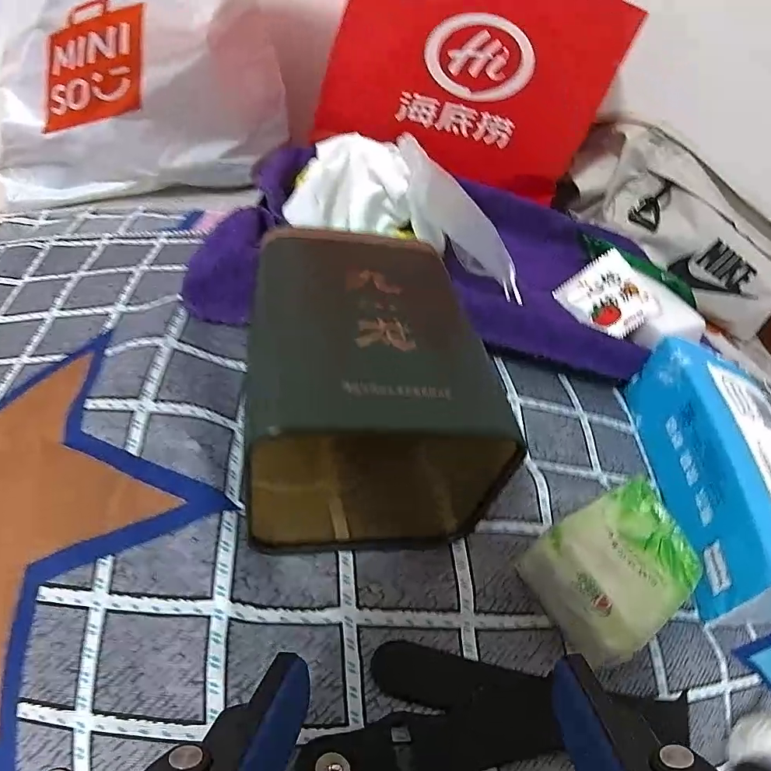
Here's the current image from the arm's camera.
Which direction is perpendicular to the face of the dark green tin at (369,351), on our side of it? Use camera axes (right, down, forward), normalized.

x=0.21, y=-0.72, z=-0.66

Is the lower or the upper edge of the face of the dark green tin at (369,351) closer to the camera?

The lower edge.

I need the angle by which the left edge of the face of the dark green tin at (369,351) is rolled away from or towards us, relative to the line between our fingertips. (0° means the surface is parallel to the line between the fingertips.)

Towards us by 16 degrees.

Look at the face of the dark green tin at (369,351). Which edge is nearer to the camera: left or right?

The left edge.

